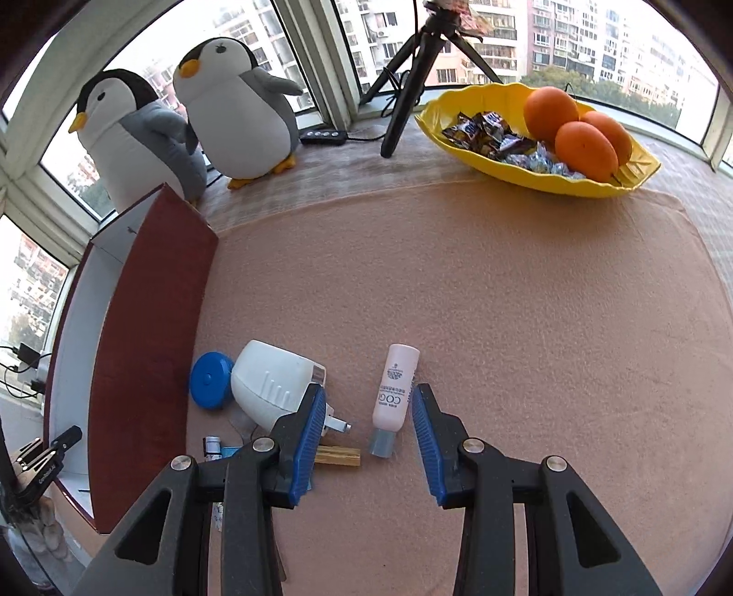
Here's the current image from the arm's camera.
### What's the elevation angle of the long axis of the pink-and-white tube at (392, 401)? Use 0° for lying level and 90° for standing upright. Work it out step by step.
Ends: lower (380, 457); upper (402, 344)
Axis, upper to lower (right, down, forward): [-0.20, 0.92, -0.32]
Up: [-0.22, -0.45, -0.86]
Result: 6°

